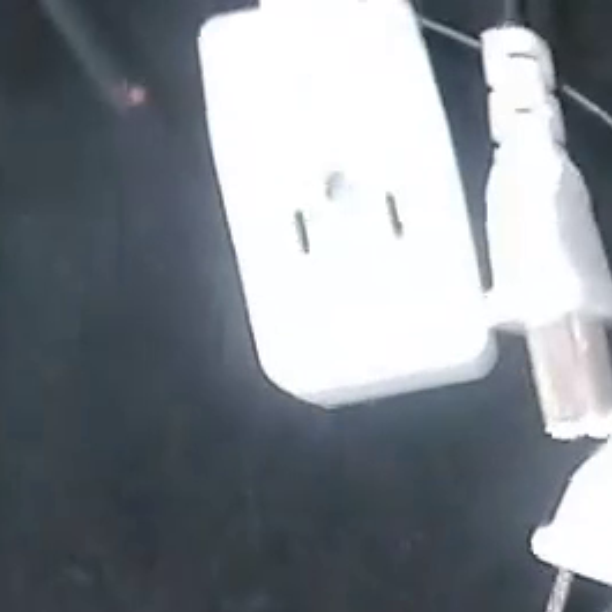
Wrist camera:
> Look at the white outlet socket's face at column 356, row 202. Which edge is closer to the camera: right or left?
Right
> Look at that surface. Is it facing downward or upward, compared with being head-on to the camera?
Up
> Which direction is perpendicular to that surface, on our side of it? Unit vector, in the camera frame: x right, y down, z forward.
[-0.36, -0.20, -0.91]
